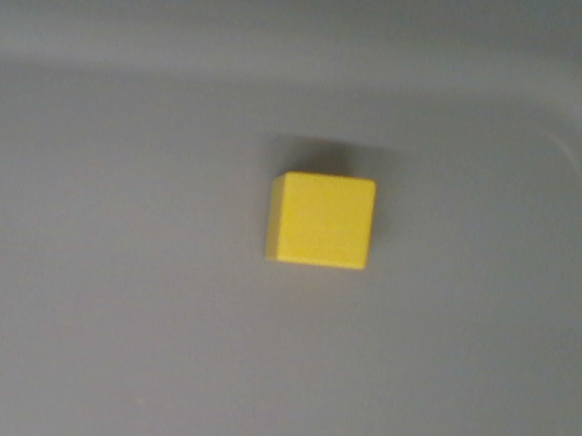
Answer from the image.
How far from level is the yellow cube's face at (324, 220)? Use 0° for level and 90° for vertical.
1 deg.
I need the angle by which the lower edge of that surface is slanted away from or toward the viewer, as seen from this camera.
Toward by 1 deg.
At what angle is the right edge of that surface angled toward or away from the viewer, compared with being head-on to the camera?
Away by 12 deg.
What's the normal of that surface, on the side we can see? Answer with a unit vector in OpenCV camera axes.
x=0.17, y=-0.01, z=-0.99
